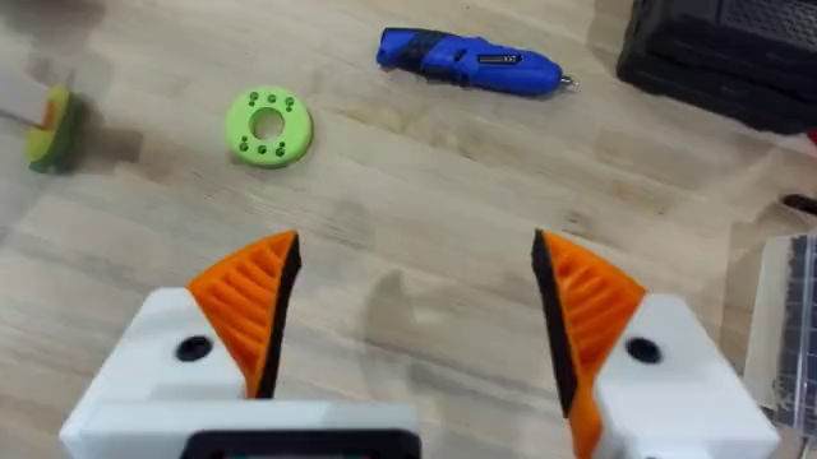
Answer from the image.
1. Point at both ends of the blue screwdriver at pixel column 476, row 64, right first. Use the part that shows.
column 576, row 85 and column 379, row 43
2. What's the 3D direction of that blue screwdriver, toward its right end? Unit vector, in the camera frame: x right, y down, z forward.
(0.98, 0.21, -0.01)
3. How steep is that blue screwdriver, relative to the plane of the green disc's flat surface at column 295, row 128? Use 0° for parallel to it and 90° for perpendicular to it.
1°
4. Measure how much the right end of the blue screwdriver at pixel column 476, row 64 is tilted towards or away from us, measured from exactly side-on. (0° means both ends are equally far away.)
3° away from us
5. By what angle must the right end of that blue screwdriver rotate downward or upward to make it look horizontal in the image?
turn it 12° upward
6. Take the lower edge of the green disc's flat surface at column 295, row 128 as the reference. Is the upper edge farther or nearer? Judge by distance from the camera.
farther
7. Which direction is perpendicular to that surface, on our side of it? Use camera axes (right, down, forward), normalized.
(0.04, -0.14, -0.99)
